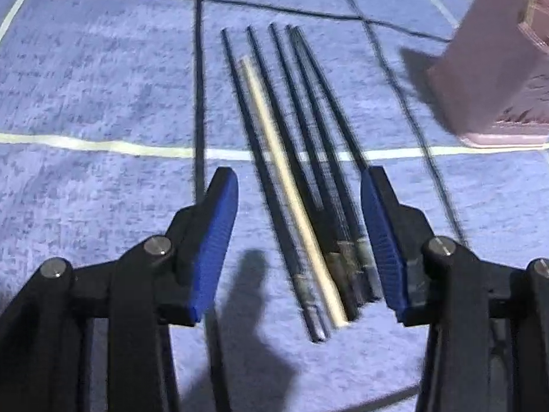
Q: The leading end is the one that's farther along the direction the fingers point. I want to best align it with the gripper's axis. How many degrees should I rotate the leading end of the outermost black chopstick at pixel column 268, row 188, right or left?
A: Turn it right by 21°
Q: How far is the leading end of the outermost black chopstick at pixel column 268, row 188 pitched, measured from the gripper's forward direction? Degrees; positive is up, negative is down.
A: 33
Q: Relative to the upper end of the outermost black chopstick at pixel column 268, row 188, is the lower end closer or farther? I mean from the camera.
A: Closer
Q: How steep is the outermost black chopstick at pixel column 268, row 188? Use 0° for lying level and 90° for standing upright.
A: 1°
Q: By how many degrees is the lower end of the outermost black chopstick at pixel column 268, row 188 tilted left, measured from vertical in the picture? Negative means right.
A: -18
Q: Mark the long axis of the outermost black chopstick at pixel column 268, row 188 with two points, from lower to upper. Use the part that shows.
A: column 322, row 342 and column 222, row 30
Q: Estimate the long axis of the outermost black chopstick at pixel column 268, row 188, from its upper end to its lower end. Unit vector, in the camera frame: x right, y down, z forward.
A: x=0.28, y=0.89, z=-0.37
